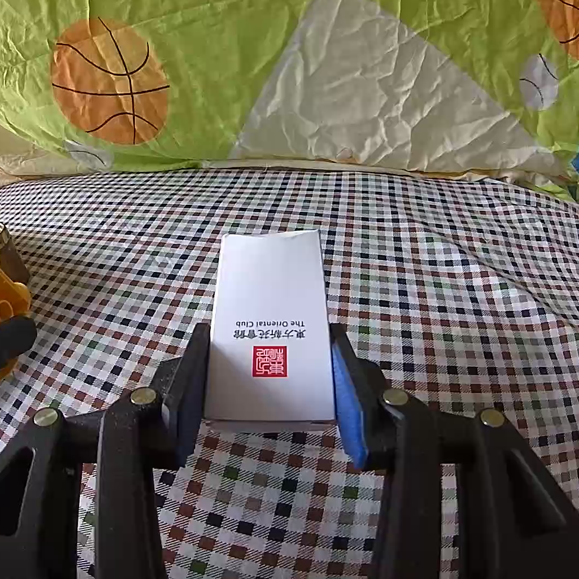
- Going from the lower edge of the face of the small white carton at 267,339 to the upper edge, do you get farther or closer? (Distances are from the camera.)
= farther
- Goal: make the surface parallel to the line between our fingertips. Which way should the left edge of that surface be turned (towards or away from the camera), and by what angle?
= turn it towards the camera by 3 degrees
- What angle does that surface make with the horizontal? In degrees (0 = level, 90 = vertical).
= 16 degrees
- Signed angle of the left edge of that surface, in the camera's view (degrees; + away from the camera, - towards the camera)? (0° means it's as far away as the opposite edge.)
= 3
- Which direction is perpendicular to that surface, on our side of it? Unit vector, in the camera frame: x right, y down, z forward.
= (0.00, -0.49, -0.87)
